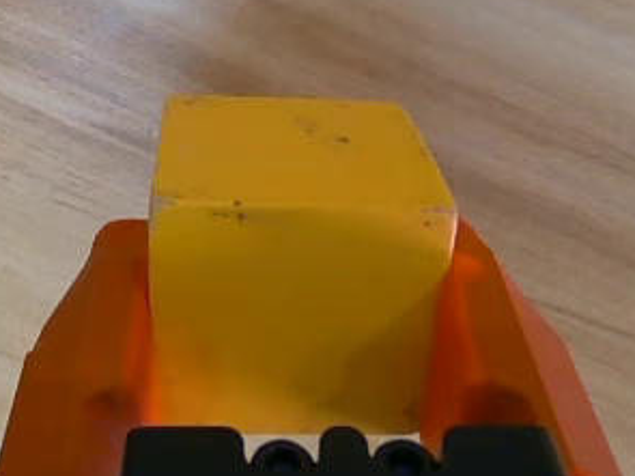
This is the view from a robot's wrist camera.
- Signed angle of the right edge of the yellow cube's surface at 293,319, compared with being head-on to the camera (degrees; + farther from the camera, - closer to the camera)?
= 3
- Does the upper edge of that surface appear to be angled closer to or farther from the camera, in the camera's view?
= Closer to the camera.
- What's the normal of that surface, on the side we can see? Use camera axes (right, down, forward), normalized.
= x=0.08, y=0.49, z=-0.87
